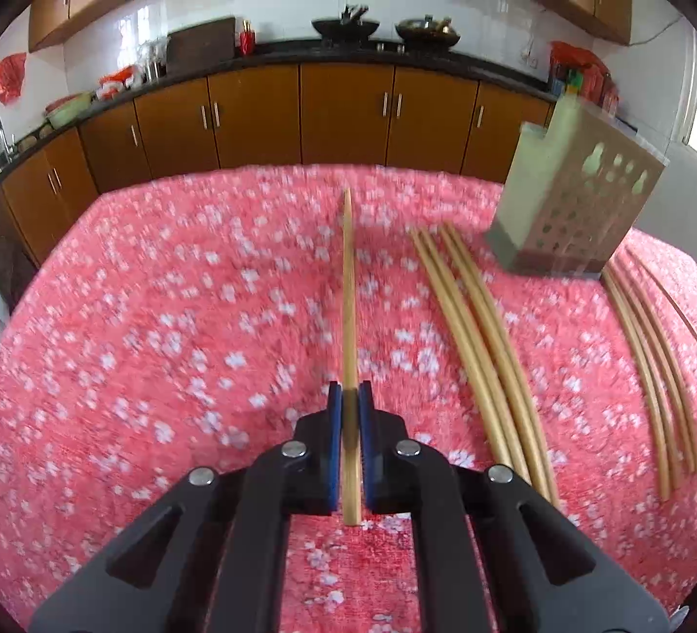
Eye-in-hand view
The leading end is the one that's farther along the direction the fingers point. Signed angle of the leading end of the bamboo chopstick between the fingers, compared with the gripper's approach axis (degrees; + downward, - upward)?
-35
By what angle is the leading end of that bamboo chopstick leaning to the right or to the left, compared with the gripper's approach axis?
0 degrees
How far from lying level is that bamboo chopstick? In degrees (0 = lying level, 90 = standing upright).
2 degrees
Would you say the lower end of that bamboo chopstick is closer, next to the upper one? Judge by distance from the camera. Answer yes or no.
yes
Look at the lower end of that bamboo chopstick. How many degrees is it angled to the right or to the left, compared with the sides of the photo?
to the right by 1 degree
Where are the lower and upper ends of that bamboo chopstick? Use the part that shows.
(351, 525) and (347, 188)
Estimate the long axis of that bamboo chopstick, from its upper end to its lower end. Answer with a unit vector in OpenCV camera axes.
[0.01, 0.76, -0.65]
